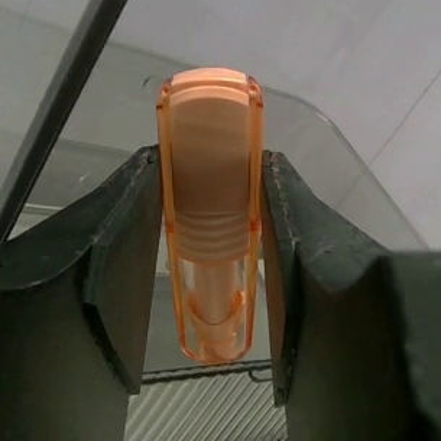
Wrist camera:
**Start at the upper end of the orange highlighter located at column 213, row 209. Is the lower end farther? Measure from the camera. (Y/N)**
Y

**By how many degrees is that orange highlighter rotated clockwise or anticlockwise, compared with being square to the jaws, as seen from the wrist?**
0°

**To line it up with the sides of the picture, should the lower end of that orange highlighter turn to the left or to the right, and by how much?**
Turn it 1° left

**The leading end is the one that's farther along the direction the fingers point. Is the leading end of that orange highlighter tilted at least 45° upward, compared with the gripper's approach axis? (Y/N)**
Y

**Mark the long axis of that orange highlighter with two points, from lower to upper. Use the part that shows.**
column 215, row 363 and column 210, row 68

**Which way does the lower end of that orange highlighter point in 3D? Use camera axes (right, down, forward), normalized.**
x=0.01, y=0.87, z=0.49

